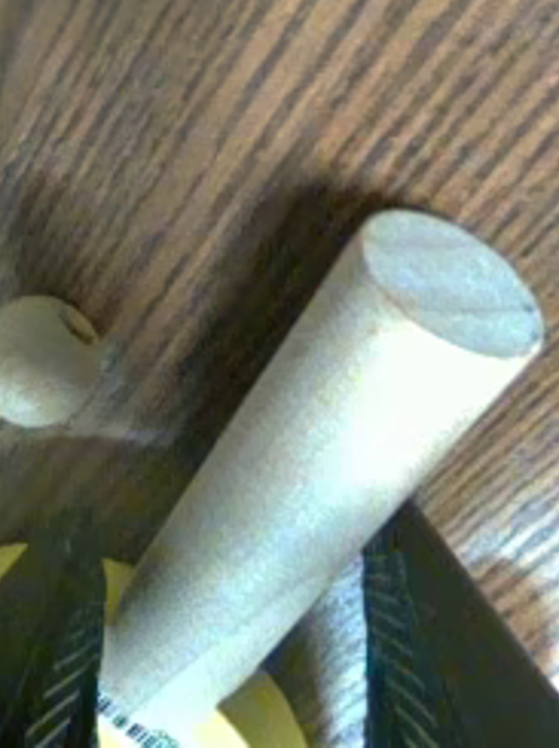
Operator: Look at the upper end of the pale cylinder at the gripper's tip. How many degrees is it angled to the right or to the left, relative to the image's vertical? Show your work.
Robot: Ends: upper (481,241); lower (124,710)
Result: 37° right
